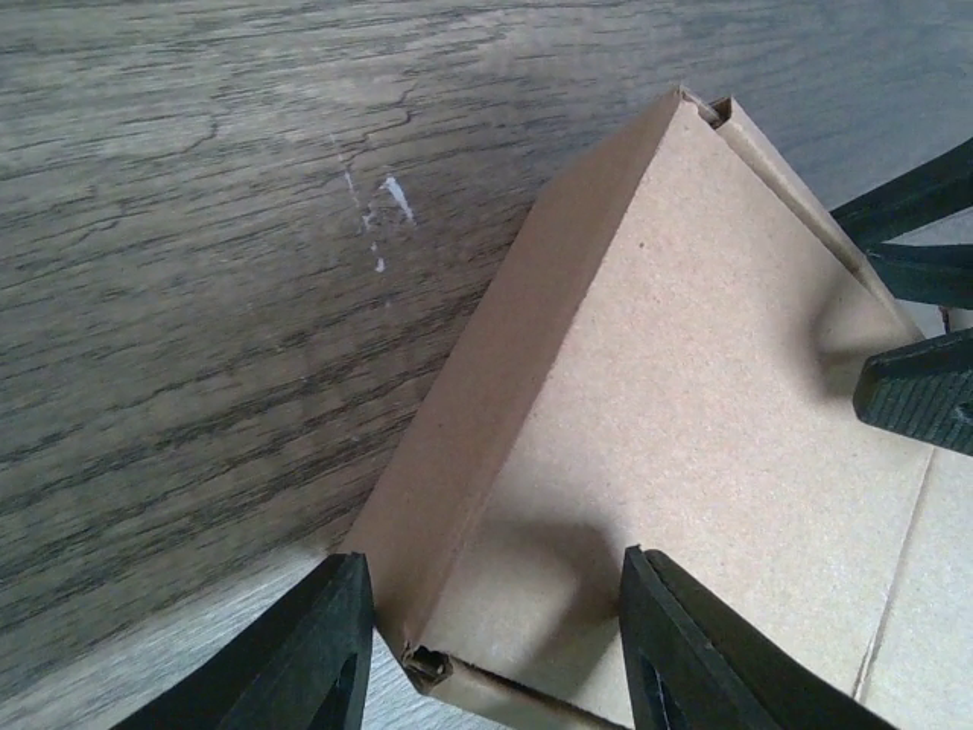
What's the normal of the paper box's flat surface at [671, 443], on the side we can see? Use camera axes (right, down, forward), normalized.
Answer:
x=0.43, y=-0.05, z=-0.90
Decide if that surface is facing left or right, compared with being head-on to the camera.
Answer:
Right.
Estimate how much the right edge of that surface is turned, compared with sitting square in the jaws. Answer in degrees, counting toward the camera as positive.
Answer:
-26
